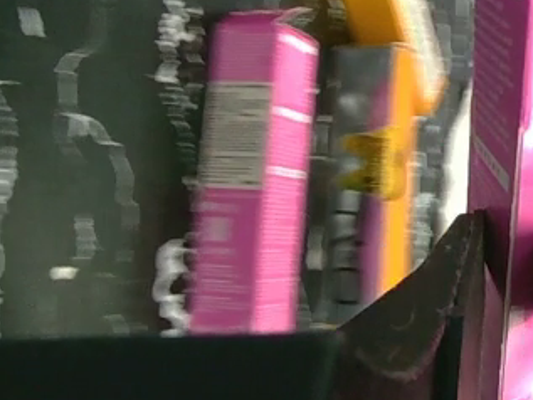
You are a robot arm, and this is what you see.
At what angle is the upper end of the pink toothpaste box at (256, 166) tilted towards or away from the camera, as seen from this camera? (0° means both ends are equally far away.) 5° away.
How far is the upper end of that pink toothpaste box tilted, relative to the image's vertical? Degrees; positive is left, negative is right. -4
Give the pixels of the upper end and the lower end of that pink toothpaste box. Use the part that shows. (269, 4) and (243, 332)
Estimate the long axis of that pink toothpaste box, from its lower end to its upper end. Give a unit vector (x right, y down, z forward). [0.06, -1.00, 0.04]
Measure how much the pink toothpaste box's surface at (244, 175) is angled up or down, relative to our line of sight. 7° up.
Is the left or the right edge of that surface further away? Left.
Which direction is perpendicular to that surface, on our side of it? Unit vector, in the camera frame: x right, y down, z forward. [-0.54, -0.07, -0.84]
